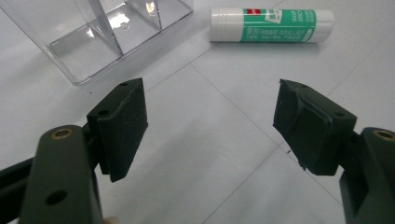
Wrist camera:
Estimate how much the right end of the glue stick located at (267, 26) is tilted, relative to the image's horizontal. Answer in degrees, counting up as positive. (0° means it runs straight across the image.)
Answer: 0
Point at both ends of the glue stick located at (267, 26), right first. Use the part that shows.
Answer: (332, 25) and (210, 26)
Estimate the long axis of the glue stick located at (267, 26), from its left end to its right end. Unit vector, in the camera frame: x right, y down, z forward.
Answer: (1.00, 0.00, -0.02)
